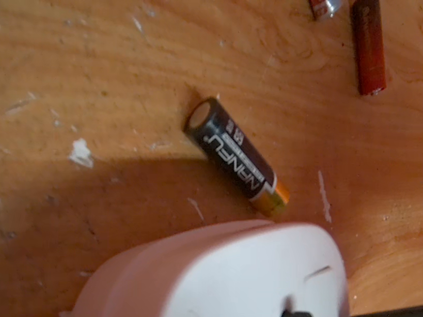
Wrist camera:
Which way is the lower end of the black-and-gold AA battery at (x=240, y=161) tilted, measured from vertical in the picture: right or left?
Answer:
Right.
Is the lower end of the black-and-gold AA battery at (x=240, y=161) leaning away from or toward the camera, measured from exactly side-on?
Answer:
Away.
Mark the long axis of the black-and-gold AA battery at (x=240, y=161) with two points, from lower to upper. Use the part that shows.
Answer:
(x=281, y=212) and (x=196, y=107)
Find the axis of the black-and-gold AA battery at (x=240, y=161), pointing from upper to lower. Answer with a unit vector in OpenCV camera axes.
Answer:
[0.63, 0.63, 0.47]
